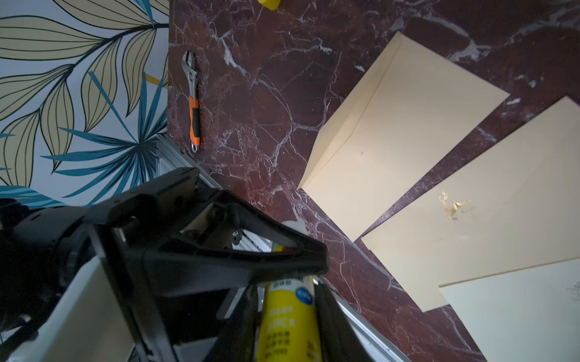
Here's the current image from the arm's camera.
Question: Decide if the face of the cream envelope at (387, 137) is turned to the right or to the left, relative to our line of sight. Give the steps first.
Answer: Normal (right, down, forward): x=-0.58, y=0.23, z=-0.78
Result: Left

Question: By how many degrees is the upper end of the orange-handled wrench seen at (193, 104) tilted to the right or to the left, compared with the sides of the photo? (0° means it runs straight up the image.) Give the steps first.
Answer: Ends: upper (190, 51); lower (196, 152)
Result: Left by 3°

